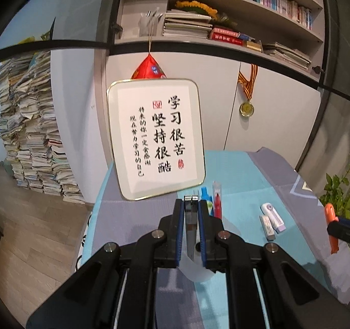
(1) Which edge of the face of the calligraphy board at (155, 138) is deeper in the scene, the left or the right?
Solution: Right
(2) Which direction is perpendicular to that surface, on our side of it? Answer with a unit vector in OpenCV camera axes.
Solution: [0.32, 0.16, -0.93]
